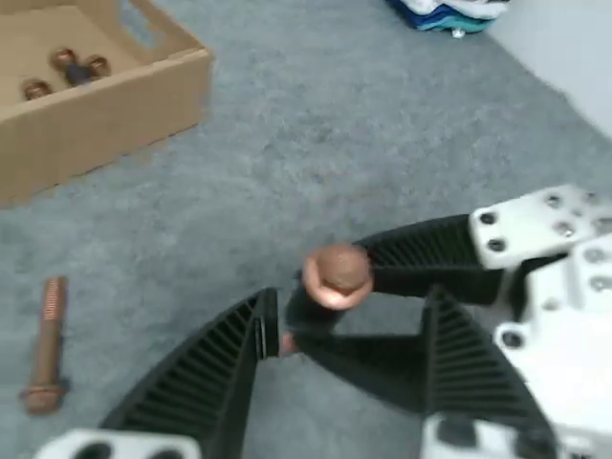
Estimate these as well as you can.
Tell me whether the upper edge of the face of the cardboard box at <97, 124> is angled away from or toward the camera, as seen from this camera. toward the camera
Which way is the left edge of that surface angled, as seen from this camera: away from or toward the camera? toward the camera
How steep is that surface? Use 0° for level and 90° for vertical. 90°
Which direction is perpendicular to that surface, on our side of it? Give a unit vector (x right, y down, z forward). (0.71, 0.67, -0.22)
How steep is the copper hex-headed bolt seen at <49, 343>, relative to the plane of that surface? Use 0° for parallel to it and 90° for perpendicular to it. 55°
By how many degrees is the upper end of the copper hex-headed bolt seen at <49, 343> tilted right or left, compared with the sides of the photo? right by 6°
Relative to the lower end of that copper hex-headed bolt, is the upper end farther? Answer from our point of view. yes
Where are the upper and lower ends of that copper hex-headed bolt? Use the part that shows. <57, 276> and <42, 414>
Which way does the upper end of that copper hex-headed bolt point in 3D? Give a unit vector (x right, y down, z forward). (-0.25, -0.76, 0.60)
